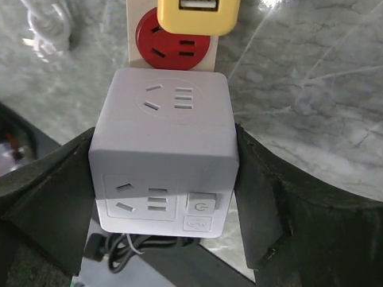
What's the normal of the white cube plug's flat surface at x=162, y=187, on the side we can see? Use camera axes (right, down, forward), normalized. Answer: x=0.00, y=0.68, z=-0.73
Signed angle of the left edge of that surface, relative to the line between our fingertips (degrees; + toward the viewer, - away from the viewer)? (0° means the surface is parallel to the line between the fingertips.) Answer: -1
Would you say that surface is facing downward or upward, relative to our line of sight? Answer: down
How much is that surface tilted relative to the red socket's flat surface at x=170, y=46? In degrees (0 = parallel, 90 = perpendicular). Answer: 3 deg
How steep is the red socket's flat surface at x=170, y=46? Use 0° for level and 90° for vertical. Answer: 35 deg
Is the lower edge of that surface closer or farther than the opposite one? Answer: farther
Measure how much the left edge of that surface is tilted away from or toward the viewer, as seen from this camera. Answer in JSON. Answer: {"direction": "away", "degrees": 4}
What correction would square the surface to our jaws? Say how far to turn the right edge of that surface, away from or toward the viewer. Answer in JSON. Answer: {"turn": "away", "degrees": 2}
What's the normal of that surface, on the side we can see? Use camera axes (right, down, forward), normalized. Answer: x=-0.01, y=0.72, z=-0.69
